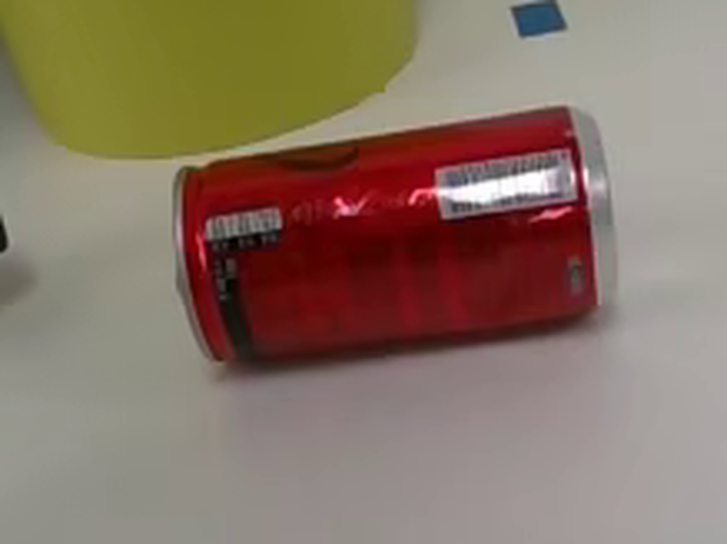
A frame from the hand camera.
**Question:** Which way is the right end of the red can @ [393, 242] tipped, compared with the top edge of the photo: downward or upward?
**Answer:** Up.

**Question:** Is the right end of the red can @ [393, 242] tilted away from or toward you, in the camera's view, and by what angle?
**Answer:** Toward by 4 degrees.

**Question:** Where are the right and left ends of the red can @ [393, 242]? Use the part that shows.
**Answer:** [612, 203] and [178, 281]

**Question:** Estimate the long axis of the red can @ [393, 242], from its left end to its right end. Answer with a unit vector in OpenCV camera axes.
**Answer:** (0.98, -0.17, -0.10)

